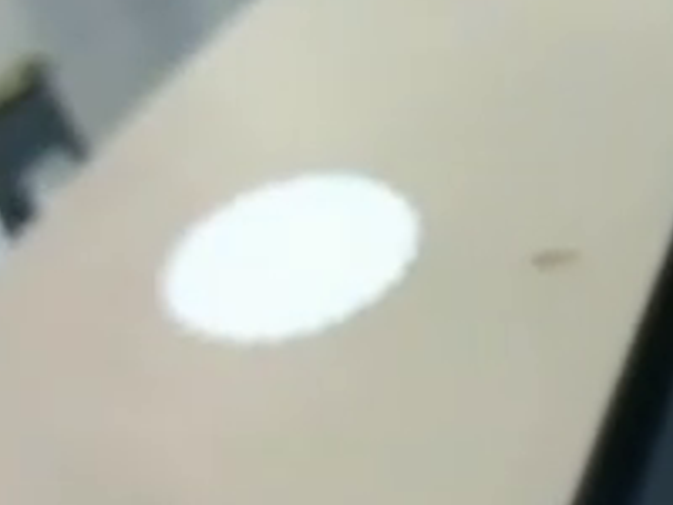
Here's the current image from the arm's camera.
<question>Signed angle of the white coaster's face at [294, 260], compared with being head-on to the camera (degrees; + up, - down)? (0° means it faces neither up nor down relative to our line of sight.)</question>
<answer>54</answer>
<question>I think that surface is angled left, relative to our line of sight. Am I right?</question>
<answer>yes</answer>
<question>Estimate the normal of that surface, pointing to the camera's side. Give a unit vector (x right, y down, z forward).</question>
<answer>[-0.24, -0.79, -0.57]</answer>
